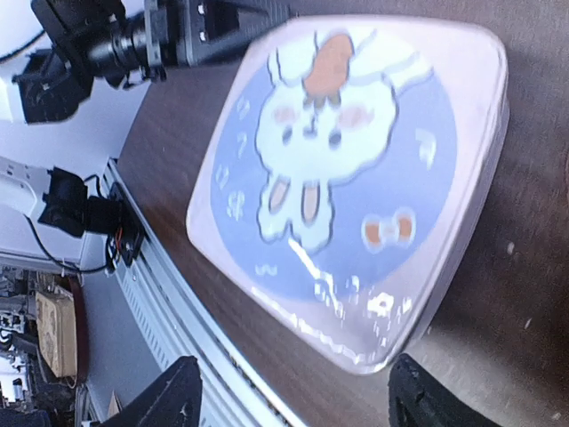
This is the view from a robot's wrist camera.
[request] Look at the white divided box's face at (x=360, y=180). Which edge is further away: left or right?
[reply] left
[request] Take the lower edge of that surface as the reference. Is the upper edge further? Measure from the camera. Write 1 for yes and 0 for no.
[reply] 1
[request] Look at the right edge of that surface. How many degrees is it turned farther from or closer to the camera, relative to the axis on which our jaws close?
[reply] closer by 35°
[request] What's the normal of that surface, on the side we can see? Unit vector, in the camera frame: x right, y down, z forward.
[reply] x=-0.59, y=-0.15, z=-0.79
